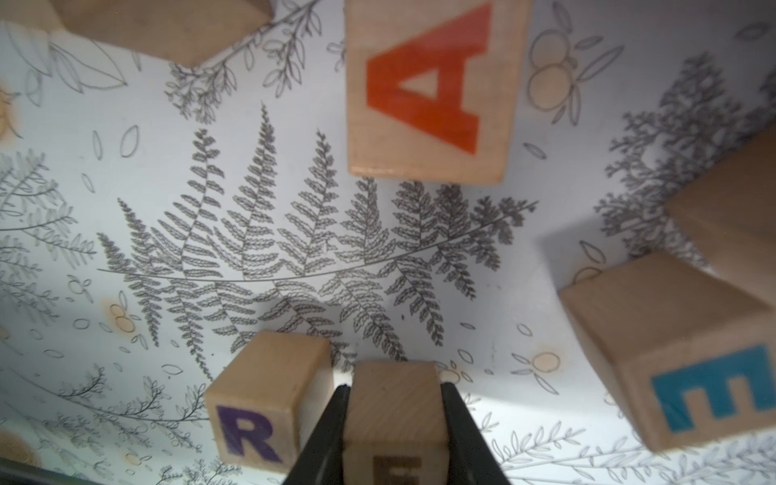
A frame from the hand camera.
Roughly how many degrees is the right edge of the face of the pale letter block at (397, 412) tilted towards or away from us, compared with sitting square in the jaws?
1 deg away from us
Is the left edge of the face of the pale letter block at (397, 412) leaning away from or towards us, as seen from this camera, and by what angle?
3 deg towards us
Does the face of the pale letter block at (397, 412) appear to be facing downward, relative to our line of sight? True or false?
false
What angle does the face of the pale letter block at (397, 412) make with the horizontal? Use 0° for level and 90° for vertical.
87 deg
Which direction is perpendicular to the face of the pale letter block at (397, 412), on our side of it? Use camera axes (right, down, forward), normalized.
[0.02, -0.96, -0.29]
